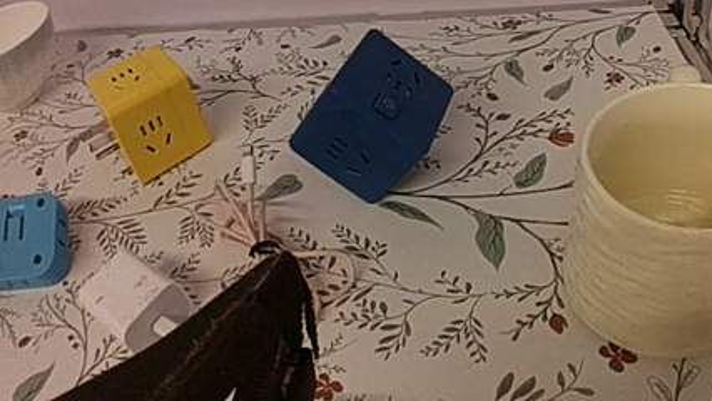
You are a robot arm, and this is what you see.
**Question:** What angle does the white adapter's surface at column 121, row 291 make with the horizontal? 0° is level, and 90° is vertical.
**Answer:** 1°.

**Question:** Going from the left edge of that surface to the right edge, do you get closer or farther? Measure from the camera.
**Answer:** Closer.

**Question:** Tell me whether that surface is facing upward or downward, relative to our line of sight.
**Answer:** Up.

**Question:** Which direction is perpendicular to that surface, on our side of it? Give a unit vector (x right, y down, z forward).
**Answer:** x=-0.21, y=-0.68, z=-0.70

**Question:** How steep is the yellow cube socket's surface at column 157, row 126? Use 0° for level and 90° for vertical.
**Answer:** 89°.

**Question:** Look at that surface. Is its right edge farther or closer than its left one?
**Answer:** Farther.

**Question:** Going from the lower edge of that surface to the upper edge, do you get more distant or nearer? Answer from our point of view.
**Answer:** Nearer.

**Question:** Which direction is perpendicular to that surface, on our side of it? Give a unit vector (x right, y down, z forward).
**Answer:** x=0.64, y=0.44, z=-0.63

